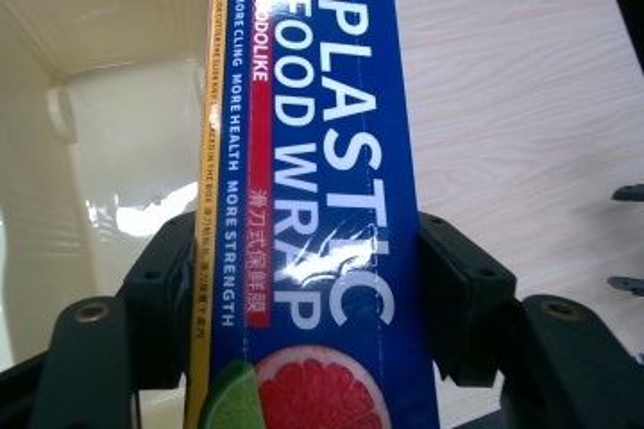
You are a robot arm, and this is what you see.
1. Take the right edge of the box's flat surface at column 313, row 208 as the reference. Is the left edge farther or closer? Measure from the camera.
Closer.
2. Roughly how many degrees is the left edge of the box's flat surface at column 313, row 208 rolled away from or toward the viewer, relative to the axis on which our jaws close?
Toward the viewer by 5 degrees.
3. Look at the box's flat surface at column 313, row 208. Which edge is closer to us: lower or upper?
The lower edge.
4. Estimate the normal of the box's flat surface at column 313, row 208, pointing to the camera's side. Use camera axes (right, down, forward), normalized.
x=0.23, y=-0.32, z=-0.92
